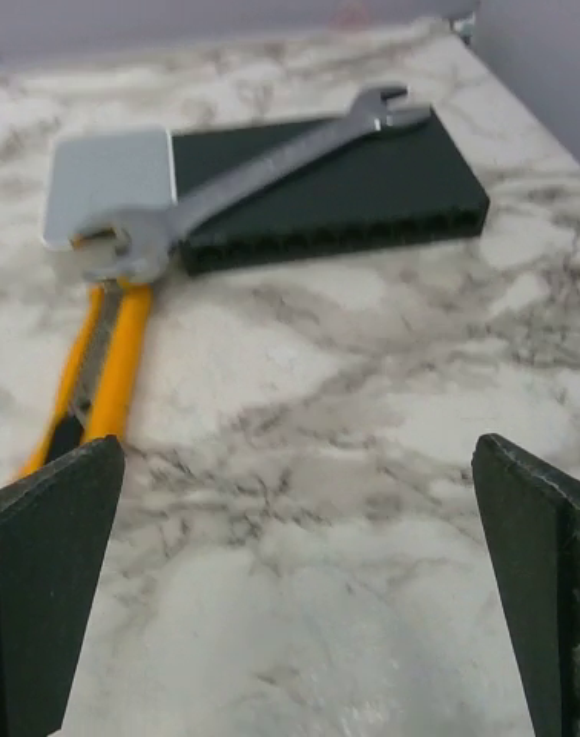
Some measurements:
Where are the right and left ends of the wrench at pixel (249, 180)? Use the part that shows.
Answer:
(421, 85) and (82, 273)
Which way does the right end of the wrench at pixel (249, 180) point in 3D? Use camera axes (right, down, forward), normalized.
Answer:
[0.73, -0.56, 0.39]
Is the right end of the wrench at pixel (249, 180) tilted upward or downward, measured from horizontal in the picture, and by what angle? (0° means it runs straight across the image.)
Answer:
29 degrees up
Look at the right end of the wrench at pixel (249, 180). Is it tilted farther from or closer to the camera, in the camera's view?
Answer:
farther
